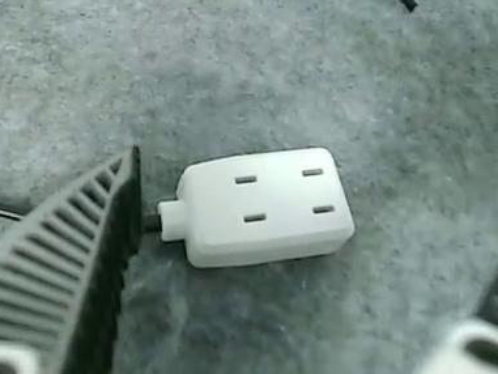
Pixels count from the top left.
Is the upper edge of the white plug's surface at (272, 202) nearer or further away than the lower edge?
further away
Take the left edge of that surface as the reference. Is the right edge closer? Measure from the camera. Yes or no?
no
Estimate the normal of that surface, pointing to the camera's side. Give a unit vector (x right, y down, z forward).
[0.20, -0.35, -0.91]
